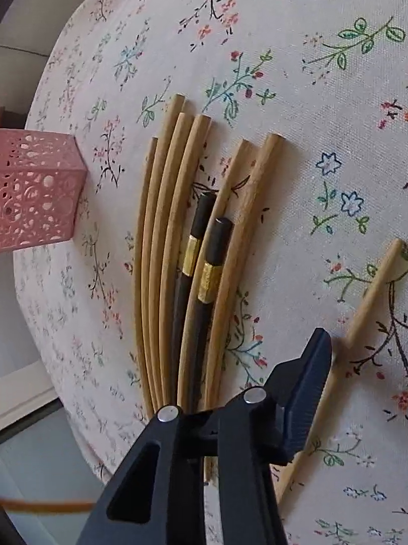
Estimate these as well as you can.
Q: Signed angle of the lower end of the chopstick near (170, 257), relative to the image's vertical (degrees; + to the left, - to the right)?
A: 7
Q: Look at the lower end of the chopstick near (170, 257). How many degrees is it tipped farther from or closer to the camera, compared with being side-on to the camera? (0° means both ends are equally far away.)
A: 25° farther
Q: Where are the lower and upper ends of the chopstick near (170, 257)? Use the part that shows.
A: (168, 402) and (203, 115)
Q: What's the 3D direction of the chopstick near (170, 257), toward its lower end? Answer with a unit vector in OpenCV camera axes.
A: (-0.15, 0.91, 0.38)
